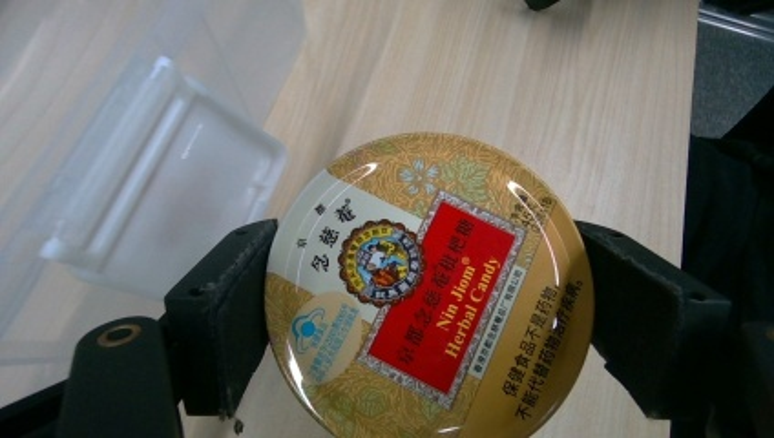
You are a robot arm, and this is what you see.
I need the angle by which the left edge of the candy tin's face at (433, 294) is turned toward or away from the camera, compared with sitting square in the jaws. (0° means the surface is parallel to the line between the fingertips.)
0 deg

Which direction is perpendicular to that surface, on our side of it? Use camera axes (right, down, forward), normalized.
x=0.00, y=-0.15, z=-0.99

